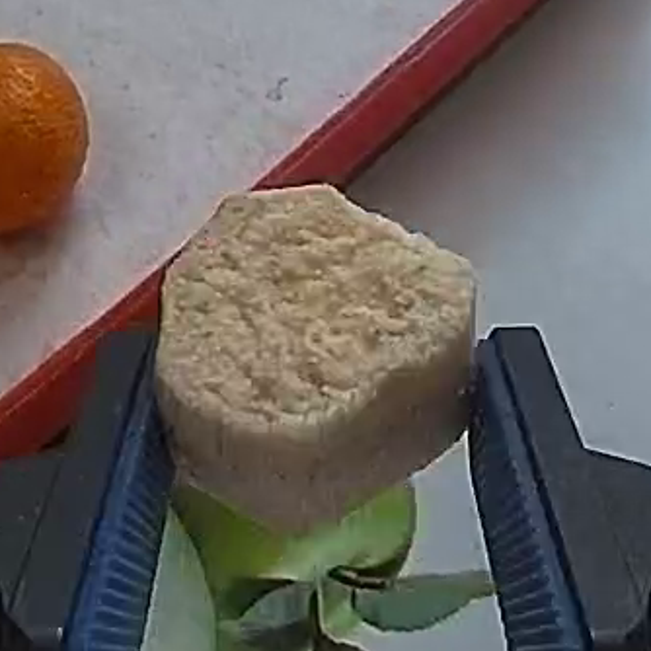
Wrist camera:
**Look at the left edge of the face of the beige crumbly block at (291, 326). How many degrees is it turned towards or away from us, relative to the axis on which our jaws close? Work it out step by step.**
Normal (right, down, forward): (-0.13, -0.41, -0.90)
Line between the fingertips: (1.00, 0.00, 0.01)
Result: 8° away from us

